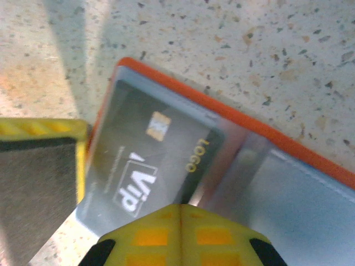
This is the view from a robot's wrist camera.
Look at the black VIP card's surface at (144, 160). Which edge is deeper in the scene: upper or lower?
Lower
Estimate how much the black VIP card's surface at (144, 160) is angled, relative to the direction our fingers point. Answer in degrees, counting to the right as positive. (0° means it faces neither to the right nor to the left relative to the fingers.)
-23
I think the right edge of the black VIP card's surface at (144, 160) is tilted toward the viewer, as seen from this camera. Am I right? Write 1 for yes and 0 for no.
1
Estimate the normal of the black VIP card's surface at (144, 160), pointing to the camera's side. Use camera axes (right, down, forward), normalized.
(-0.38, 0.13, -0.91)
